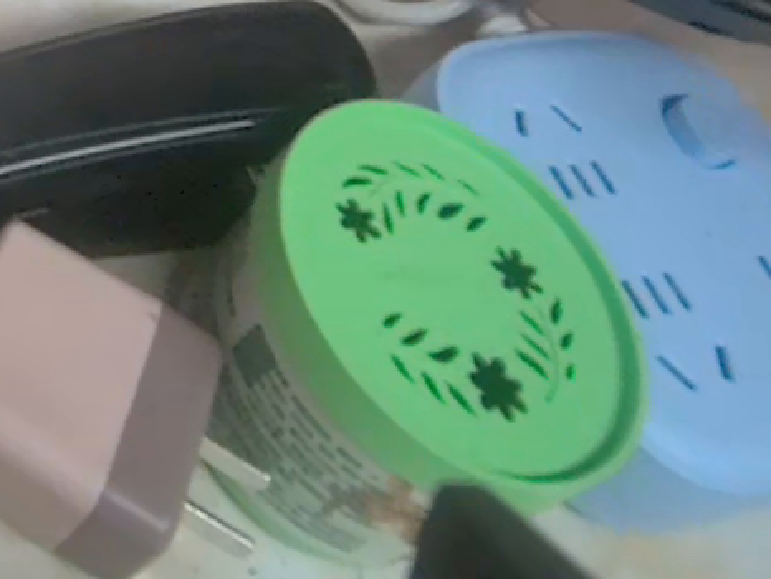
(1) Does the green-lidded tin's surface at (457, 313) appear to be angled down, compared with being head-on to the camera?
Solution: no
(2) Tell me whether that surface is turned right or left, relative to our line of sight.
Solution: right
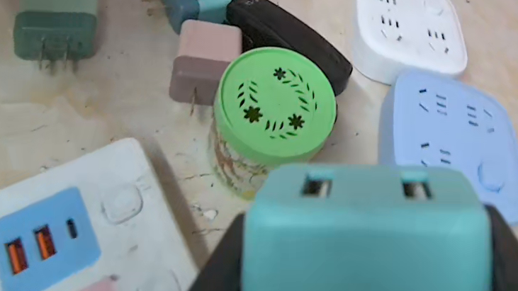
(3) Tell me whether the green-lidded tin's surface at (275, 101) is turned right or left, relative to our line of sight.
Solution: right
